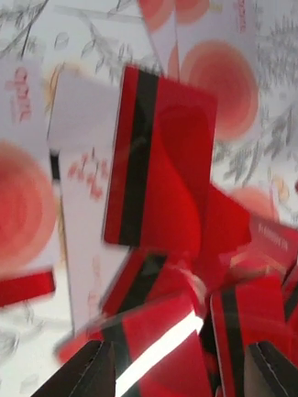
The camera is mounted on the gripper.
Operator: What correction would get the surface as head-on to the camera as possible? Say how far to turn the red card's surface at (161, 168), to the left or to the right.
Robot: turn it left by 30°
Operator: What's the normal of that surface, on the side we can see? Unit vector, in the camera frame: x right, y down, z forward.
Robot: x=0.48, y=-0.04, z=-0.88
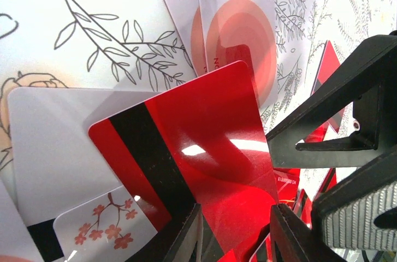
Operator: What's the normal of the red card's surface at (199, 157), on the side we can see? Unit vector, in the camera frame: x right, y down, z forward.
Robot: x=0.32, y=0.32, z=-0.89
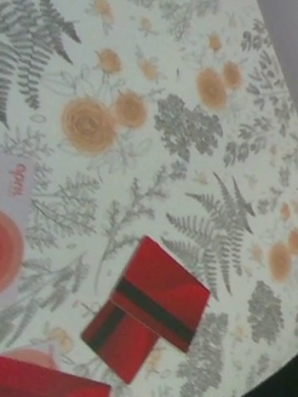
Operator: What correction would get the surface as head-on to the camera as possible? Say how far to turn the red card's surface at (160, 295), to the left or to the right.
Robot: turn it left by 49°
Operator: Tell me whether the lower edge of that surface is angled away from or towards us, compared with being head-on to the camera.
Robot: towards
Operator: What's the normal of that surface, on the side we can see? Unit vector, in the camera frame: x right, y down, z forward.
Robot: x=0.75, y=-0.15, z=-0.65
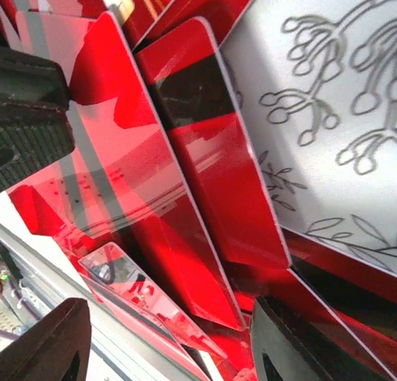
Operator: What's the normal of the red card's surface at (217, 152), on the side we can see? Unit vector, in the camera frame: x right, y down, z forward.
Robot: x=-0.57, y=0.49, z=-0.66
